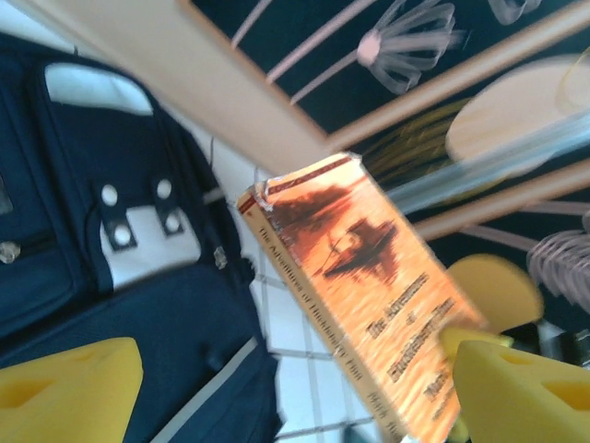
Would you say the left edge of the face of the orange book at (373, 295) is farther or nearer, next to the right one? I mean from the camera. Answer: nearer
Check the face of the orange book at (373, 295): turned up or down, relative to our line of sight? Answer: up
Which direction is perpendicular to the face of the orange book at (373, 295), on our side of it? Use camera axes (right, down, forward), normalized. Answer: (0.51, -0.45, -0.73)
